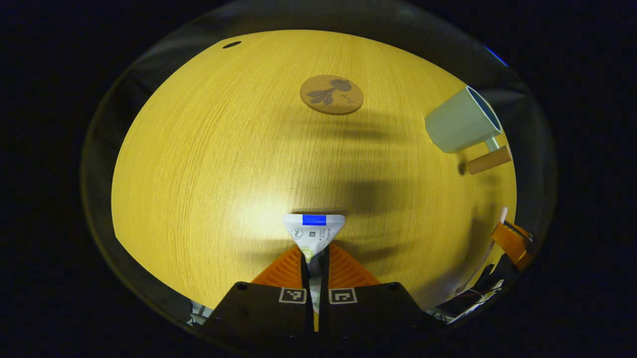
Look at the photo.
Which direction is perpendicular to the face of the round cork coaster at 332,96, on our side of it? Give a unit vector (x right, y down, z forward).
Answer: (0.08, -0.21, -0.97)
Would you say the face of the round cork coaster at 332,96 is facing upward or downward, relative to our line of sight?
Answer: upward
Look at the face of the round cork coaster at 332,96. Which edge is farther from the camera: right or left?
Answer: the right edge
